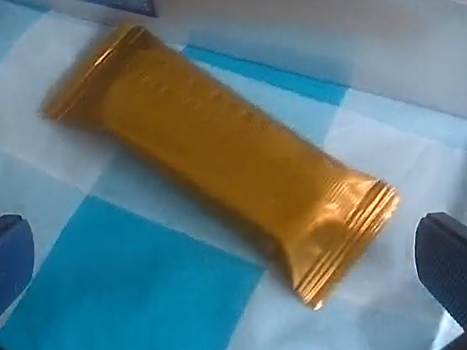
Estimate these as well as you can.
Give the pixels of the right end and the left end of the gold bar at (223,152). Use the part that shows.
(367,253) and (81,48)
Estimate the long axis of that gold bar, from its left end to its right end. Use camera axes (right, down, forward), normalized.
(0.77, 0.56, -0.32)
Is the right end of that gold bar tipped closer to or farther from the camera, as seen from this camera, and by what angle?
22° closer
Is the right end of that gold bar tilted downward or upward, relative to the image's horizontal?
down
